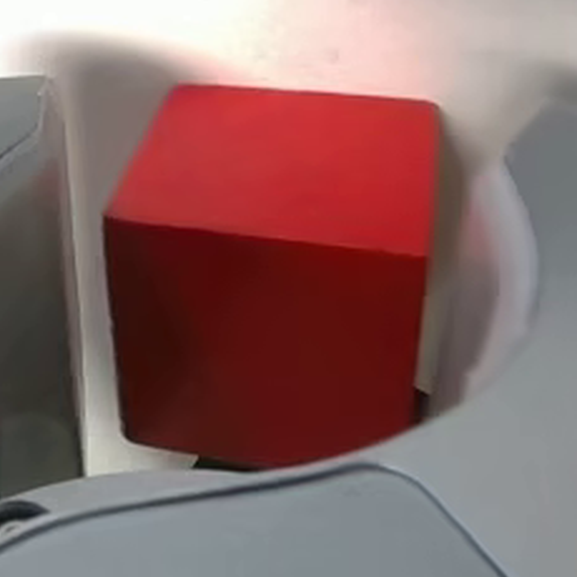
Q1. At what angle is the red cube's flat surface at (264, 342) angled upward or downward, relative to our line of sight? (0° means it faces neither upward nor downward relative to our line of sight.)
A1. 35° downward

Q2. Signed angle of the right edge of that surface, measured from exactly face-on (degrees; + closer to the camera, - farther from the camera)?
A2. 9

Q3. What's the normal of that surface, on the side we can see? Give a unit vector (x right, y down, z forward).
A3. (-0.11, 0.52, -0.85)

